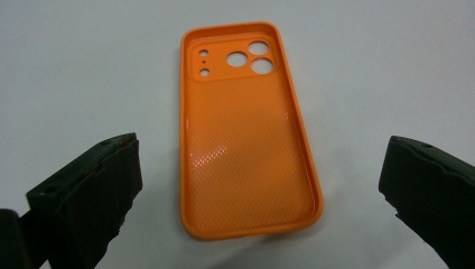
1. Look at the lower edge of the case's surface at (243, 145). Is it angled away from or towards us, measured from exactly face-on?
Towards us
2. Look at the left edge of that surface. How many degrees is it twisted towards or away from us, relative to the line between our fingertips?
Away from us by 2°
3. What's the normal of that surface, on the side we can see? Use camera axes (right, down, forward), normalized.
[-0.02, -0.47, -0.88]
